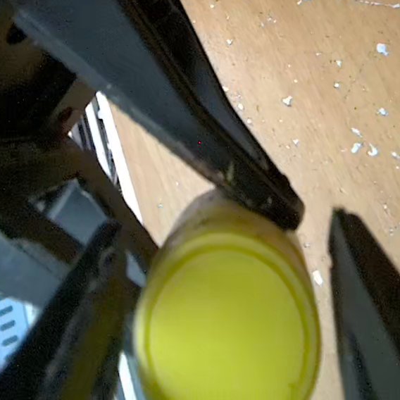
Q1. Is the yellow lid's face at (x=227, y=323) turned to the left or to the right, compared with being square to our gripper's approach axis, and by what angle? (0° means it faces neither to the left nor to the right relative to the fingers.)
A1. to the left by 5°

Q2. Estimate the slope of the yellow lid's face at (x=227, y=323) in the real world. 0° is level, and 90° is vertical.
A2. 21°

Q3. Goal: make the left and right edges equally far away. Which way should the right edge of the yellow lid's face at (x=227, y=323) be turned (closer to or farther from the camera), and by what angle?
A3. turn it farther from the camera by 3°

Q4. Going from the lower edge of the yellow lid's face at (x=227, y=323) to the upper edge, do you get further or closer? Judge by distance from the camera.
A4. closer

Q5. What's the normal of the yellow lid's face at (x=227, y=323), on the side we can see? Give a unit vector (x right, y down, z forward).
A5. x=-0.10, y=0.23, z=-0.97

